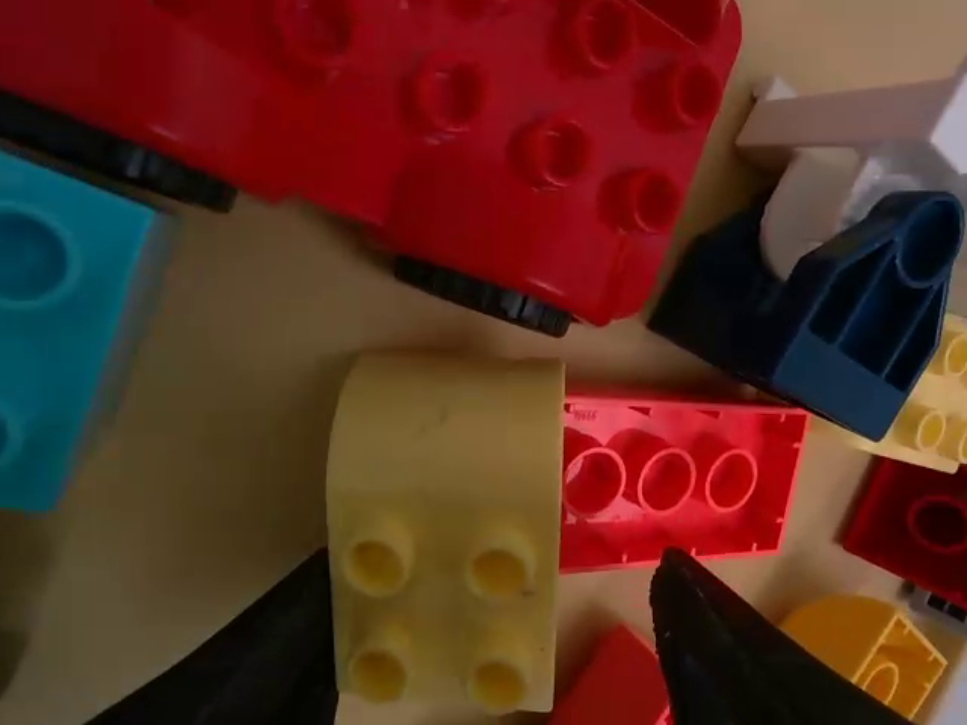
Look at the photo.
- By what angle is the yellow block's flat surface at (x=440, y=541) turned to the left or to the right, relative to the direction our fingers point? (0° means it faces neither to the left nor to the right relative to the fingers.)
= right by 2 deg
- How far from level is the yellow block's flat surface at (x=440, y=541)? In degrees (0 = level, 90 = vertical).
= 23 deg
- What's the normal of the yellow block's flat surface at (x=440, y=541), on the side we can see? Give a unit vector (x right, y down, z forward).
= [0.01, 0.05, -1.00]
